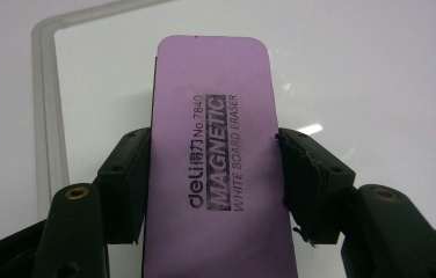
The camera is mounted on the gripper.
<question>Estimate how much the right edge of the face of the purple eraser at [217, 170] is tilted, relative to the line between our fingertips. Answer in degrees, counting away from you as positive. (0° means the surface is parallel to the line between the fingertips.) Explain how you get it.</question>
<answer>Normal (right, down, forward): x=0.13, y=-0.38, z=-0.91
Line between the fingertips: x=0.99, y=0.00, z=0.11
Result: 2</answer>
